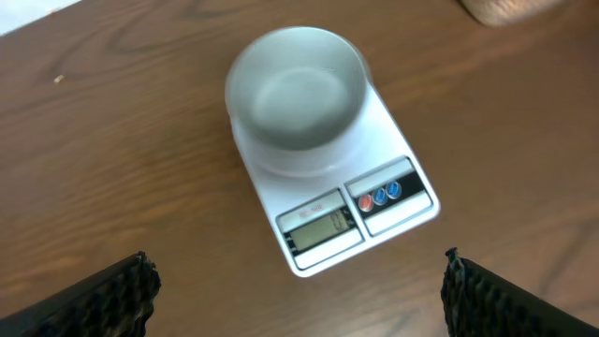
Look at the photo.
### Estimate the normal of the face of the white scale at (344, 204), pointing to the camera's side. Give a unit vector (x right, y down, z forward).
x=-0.06, y=-0.19, z=-0.98

